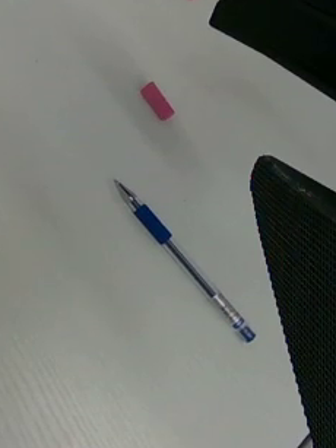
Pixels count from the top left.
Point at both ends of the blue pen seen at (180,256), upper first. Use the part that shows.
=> (113,181) and (253,338)
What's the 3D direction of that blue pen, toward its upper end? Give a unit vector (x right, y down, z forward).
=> x=-0.66, y=-0.74, z=-0.10
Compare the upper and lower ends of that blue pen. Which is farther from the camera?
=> Lower.
